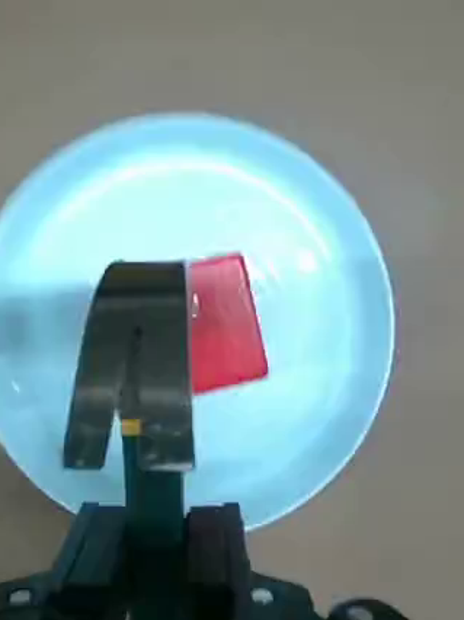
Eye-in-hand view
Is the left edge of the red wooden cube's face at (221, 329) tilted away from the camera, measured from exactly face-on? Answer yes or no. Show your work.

Normal (right, down, forward): (0.20, 0.03, -0.98)
Result: no

